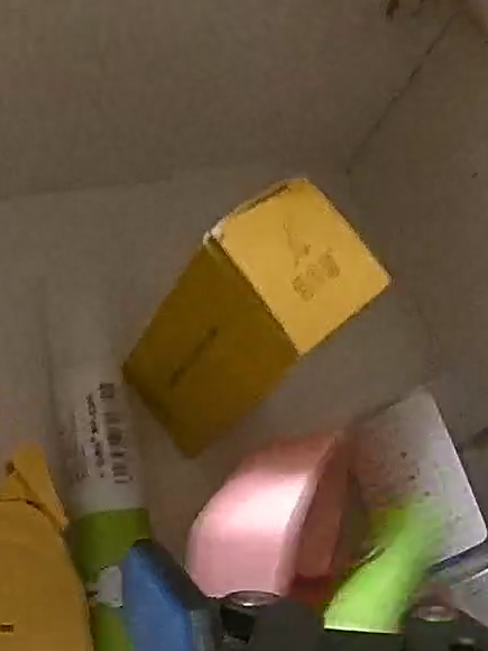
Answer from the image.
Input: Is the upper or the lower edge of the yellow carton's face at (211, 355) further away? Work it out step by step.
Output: Normal (right, down, forward): x=-0.66, y=0.51, z=-0.55
Result: lower
